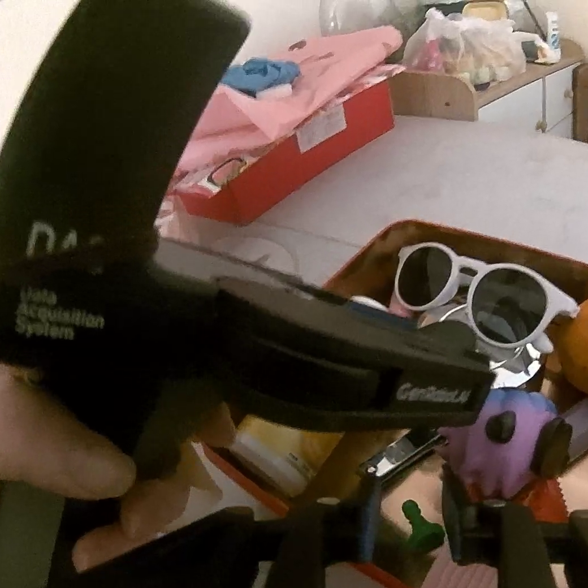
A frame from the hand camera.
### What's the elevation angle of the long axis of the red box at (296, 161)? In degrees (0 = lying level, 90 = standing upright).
3 deg

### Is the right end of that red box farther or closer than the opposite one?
Farther

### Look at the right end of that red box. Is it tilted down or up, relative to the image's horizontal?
Up

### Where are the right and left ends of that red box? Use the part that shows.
(397, 99) and (203, 233)

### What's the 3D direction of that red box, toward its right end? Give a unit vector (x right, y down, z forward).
x=0.68, y=-0.66, z=0.33

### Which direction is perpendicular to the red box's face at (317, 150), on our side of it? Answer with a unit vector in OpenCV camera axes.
x=0.68, y=0.32, z=-0.66

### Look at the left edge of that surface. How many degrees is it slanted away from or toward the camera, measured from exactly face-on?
Toward the camera by 45 deg

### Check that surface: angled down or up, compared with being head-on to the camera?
Down

